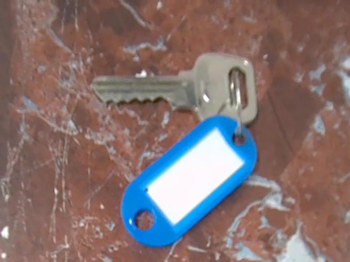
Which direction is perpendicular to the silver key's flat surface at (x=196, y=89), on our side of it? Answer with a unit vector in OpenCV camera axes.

(0.12, -0.57, -0.82)

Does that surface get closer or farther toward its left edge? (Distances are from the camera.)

closer

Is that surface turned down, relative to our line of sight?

no

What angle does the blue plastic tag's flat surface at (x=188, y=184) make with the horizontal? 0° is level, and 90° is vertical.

2 deg

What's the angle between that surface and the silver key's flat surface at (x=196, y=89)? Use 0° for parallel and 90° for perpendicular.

4 deg

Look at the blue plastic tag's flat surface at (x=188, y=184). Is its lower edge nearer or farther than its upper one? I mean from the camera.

nearer

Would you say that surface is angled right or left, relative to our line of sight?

right

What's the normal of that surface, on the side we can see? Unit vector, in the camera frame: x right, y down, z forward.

(0.13, -0.51, -0.85)

